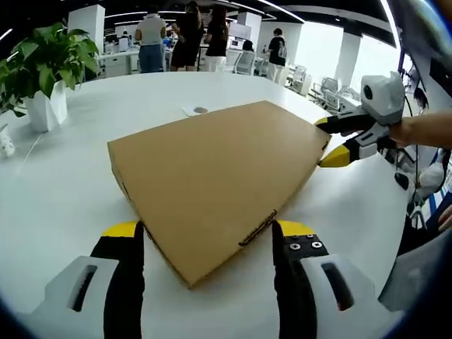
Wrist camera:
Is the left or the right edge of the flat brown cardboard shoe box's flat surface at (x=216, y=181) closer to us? left
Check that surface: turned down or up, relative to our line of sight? up
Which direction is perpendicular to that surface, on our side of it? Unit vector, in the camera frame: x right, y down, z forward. [0.18, -0.70, -0.69]
